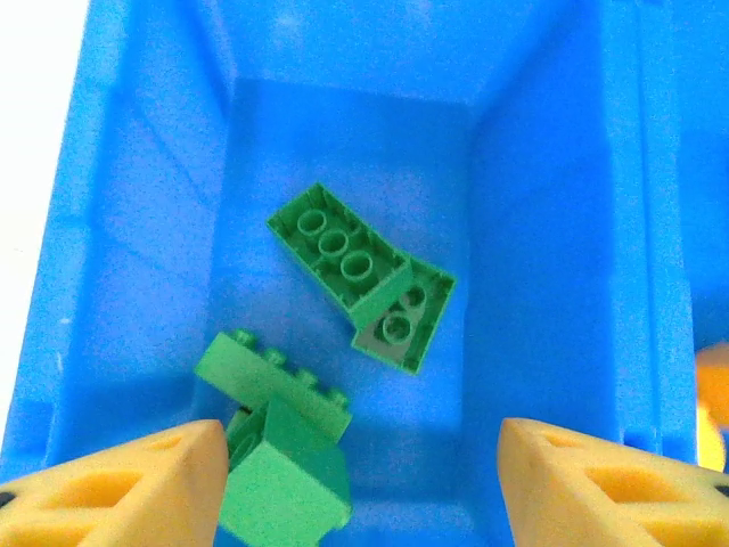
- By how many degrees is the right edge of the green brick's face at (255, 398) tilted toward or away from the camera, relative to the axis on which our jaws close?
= 5 deg away from the camera
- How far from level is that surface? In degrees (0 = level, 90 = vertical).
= 1 deg
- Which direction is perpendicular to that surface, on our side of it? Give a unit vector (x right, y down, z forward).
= [0.09, -0.14, -0.99]
